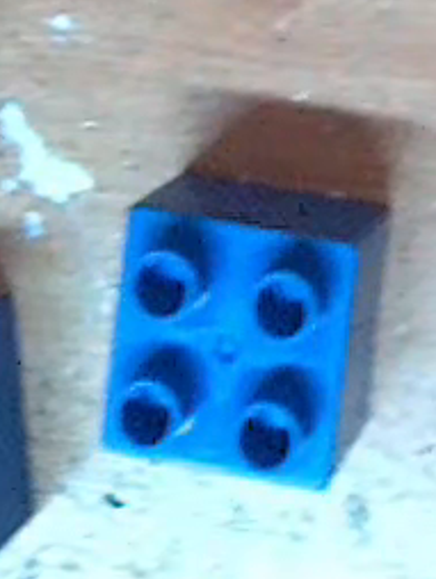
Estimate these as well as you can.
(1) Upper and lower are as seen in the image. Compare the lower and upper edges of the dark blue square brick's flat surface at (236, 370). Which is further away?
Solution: The lower edge.
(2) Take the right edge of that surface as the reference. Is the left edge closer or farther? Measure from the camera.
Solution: Farther.
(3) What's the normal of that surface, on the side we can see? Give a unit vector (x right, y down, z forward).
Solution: [-0.31, 0.26, -0.92]
